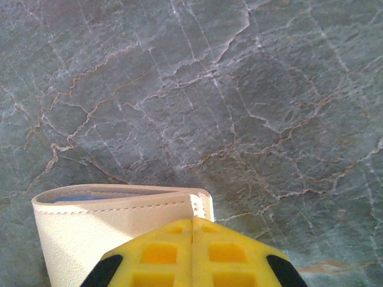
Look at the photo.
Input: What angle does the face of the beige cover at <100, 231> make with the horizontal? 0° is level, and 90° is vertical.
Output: 14 degrees.
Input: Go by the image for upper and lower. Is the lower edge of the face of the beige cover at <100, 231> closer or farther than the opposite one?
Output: Farther.
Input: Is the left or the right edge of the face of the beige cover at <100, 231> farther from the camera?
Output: Left.
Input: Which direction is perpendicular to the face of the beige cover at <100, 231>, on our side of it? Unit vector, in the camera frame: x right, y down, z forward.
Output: [-0.08, 0.21, -0.98]
